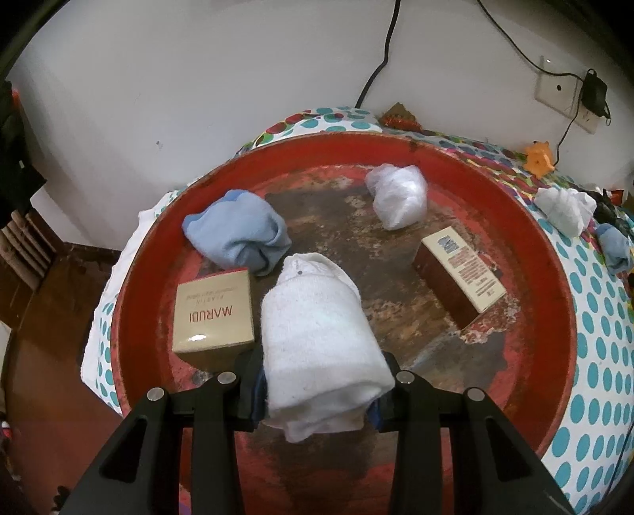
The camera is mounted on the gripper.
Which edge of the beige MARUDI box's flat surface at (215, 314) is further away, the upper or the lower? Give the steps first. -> Normal (right, down, forward): (-0.07, -0.59, -0.80)
Result: upper
